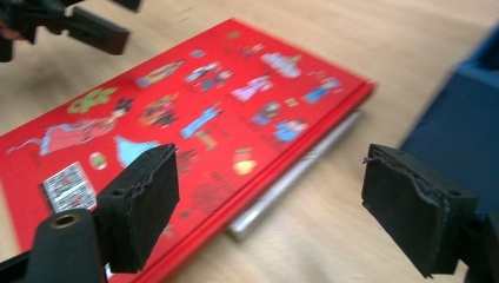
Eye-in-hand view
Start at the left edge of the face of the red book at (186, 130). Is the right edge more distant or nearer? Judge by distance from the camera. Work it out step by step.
Normal (right, down, forward): [-0.08, -0.61, -0.79]
Result: nearer
